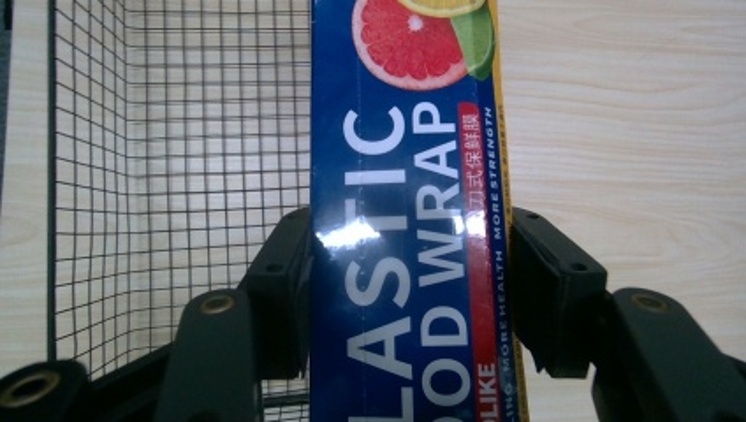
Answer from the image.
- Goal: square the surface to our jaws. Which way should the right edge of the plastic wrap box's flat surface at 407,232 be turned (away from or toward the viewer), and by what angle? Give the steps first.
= Normal (right, down, forward): x=-0.02, y=-0.14, z=-0.99
Line between the fingertips: x=1.00, y=0.00, z=0.00
Result: turn it 1 degree away from the viewer
